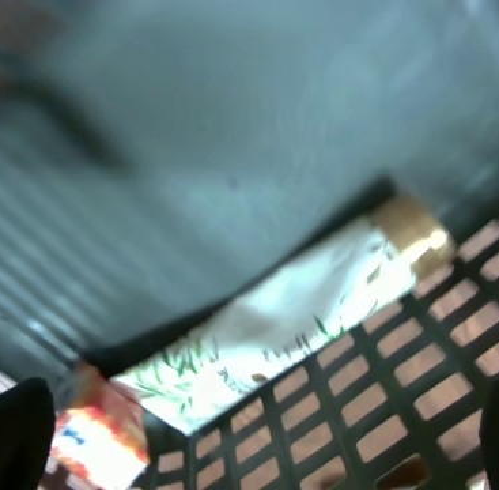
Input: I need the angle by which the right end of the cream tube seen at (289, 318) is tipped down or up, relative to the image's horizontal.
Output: 35° up
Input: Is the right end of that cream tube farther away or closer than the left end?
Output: closer
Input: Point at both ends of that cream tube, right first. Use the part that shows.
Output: (434, 216) and (139, 422)
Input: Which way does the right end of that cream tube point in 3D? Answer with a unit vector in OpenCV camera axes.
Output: (0.79, -0.59, -0.19)
